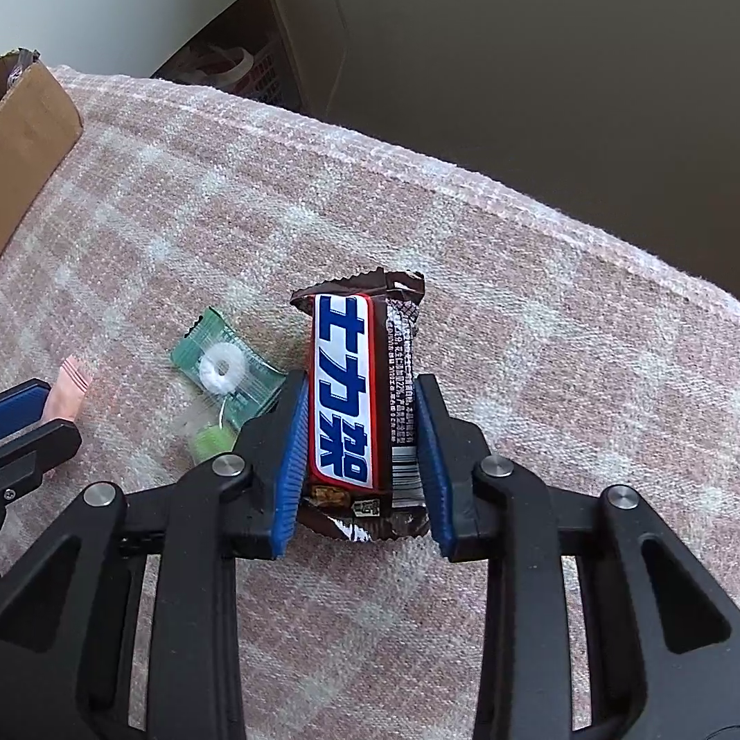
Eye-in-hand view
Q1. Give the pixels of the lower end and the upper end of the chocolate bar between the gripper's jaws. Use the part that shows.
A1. 360,540 and 362,269

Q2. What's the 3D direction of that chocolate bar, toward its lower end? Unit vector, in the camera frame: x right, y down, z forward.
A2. (0.00, 1.00, -0.10)

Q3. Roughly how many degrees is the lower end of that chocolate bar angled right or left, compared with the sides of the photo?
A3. 0 degrees.

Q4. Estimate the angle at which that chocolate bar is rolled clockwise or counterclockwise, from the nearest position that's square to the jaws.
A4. 0 degrees.

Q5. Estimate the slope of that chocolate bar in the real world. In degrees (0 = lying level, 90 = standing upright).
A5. 6 degrees.

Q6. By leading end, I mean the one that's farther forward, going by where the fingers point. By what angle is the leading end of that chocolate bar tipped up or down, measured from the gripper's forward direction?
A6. 57 degrees up.

